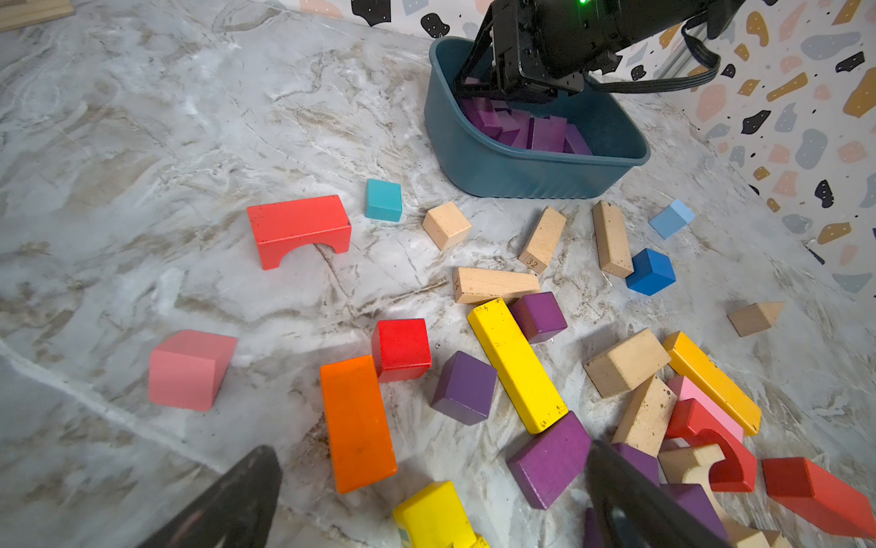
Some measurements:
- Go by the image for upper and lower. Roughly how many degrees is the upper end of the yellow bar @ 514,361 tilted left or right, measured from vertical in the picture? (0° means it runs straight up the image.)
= left by 30 degrees
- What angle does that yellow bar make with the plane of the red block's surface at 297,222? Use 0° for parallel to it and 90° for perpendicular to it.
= 3 degrees
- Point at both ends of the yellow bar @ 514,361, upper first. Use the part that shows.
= 482,303 and 551,426
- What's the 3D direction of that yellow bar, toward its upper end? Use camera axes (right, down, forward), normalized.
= (-0.48, -0.83, 0.30)
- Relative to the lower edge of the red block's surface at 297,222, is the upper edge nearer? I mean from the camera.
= no
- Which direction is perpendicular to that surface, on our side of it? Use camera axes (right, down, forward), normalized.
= (0.32, -0.53, -0.78)
